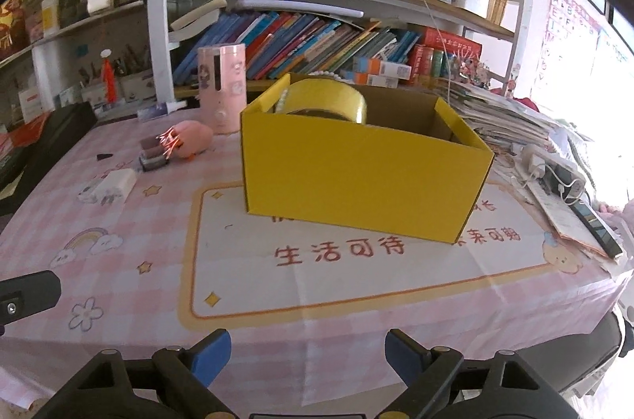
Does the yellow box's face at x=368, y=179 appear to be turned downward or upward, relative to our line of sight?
downward
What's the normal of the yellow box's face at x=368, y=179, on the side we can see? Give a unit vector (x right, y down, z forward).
[-0.11, 0.60, -0.79]
